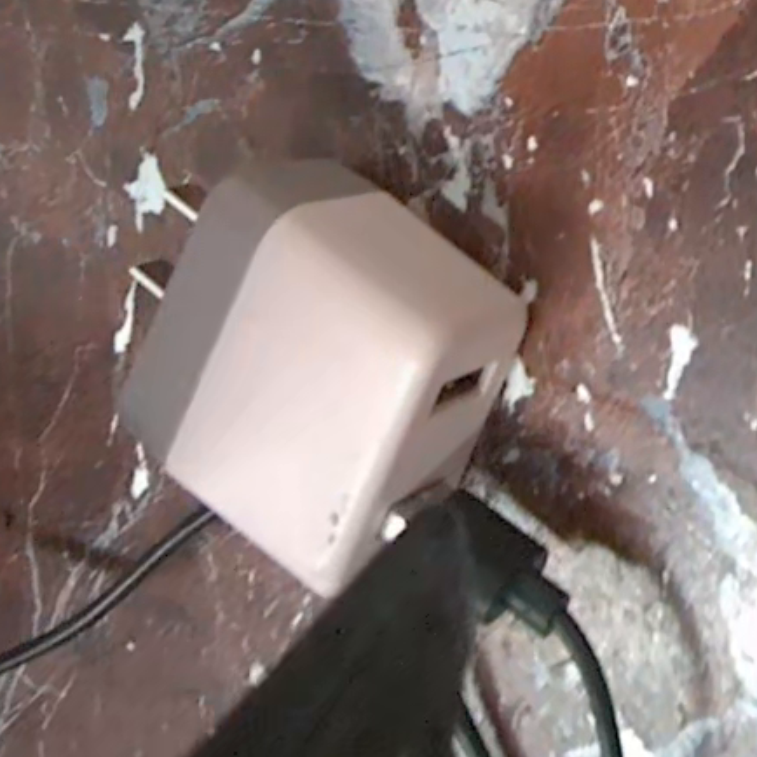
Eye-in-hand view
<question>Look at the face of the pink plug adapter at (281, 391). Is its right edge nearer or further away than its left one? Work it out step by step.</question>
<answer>Normal (right, down, forward): [-0.61, 0.18, -0.77]
Result: Nearer</answer>
